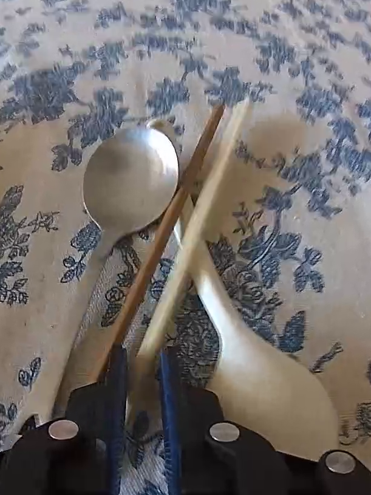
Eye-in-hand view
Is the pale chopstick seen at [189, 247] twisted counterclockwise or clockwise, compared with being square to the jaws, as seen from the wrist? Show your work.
Ends: upper [244, 97]; lower [129, 397]
Axis, lower to upper (right, down, forward): x=0.31, y=-0.79, z=0.53
Fingers: x=-0.11, y=-0.21, z=0.97
Result: clockwise
